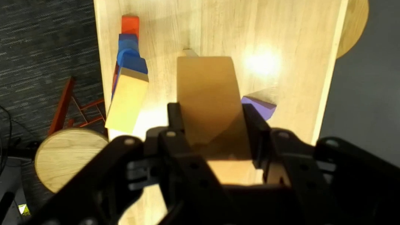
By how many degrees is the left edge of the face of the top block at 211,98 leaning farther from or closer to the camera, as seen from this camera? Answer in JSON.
{"direction": "closer", "degrees": 6}
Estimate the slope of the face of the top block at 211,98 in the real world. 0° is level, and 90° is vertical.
57°
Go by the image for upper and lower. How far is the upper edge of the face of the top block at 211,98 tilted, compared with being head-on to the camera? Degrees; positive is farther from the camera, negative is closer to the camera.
33
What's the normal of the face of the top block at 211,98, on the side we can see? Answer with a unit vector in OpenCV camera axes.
[0.06, -0.50, -0.86]
